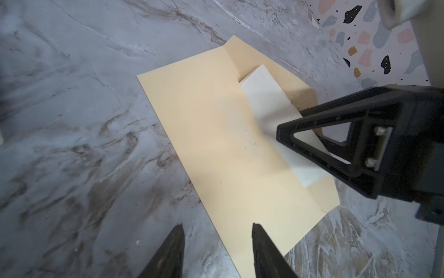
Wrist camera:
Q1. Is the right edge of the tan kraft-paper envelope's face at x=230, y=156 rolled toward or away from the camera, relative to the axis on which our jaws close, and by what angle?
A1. 20 deg away from the camera

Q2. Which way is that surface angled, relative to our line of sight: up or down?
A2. Up

